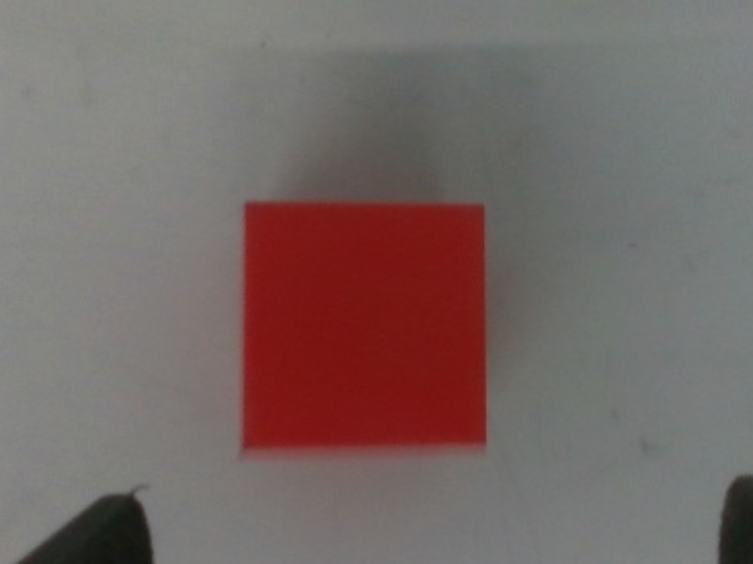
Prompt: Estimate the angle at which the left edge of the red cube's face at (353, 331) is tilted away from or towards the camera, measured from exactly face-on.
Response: 4 deg towards the camera

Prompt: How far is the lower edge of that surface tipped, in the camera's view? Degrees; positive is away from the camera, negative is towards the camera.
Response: -2

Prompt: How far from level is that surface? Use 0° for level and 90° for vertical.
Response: 1 deg

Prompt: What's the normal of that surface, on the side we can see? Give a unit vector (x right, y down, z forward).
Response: x=0.10, y=-0.08, z=-0.99

